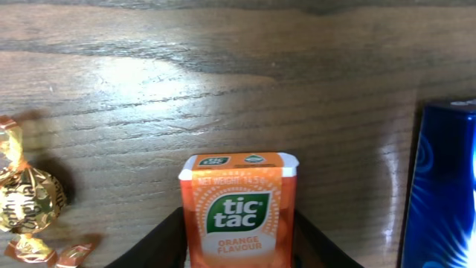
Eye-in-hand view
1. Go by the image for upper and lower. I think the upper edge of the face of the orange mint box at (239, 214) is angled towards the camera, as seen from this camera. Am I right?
yes
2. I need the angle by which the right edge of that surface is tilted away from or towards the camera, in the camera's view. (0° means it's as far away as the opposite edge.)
away by 2°
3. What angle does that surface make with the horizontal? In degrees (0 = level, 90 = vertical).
2°
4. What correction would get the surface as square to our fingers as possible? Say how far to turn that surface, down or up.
turn it down by 14°
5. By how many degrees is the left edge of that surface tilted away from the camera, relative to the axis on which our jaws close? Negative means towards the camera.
-4
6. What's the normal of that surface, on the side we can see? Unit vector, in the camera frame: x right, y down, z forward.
[0.03, 0.21, -0.98]
